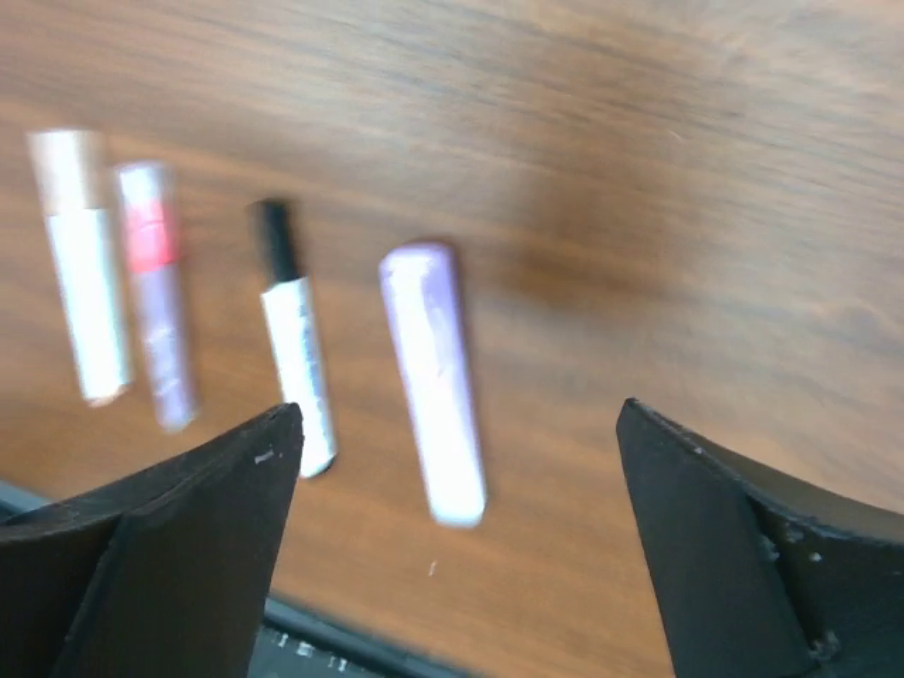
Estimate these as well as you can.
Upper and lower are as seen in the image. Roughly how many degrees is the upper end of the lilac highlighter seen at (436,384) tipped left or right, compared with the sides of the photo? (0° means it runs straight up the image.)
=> 10 degrees left.
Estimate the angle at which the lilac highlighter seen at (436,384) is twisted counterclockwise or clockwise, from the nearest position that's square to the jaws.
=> 8 degrees counterclockwise.
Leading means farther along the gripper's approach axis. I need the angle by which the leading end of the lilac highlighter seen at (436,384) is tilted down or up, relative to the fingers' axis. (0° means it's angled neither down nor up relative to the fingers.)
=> 66 degrees up.
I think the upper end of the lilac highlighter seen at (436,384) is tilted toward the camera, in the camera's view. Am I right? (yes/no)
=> Yes.
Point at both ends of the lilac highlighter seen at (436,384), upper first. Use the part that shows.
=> (412,243) and (461,528)
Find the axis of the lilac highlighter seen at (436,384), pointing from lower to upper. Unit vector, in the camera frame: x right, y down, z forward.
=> [-0.14, -0.90, -0.42]
